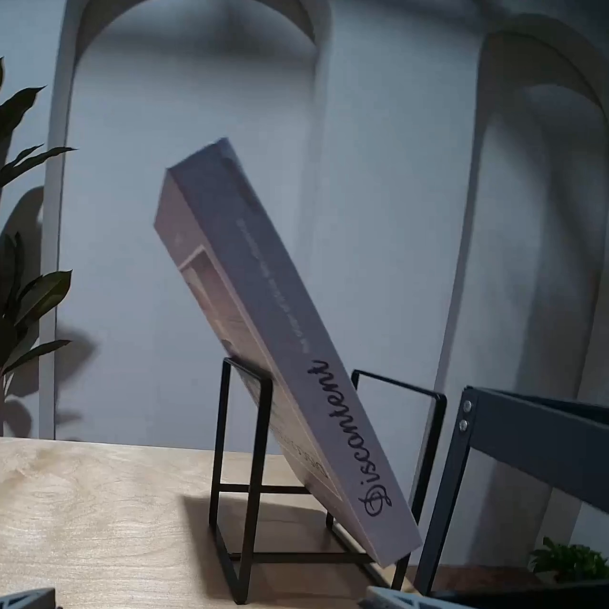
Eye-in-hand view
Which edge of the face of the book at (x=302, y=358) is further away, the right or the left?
The right edge.
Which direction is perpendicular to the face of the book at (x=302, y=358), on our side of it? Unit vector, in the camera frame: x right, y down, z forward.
[0.30, 0.01, -0.96]
